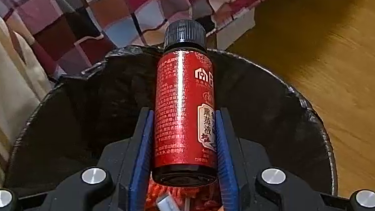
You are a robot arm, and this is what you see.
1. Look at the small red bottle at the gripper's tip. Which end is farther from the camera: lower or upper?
upper
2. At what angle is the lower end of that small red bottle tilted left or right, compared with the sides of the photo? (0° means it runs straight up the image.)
2 degrees left
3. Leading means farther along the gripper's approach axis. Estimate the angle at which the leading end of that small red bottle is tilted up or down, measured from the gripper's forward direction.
33 degrees up
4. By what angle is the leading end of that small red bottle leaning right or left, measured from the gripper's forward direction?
2 degrees right
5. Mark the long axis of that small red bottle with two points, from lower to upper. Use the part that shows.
(181, 186) and (188, 19)
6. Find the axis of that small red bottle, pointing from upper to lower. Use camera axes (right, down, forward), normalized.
[-0.03, 0.86, -0.51]
